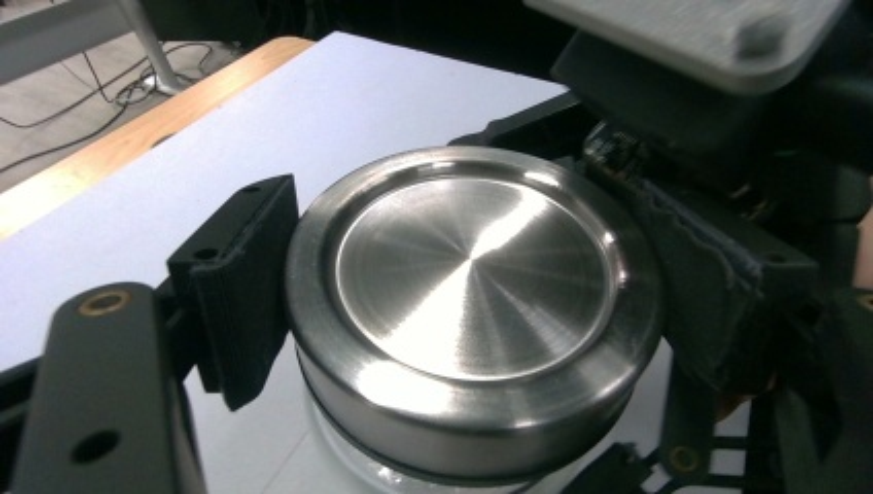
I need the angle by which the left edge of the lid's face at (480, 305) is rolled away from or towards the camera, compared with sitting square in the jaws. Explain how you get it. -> Normal (right, down, forward): x=0.00, y=-0.66, z=-0.76
Line between the fingertips: x=1.00, y=0.00, z=0.00
Result: 0 deg
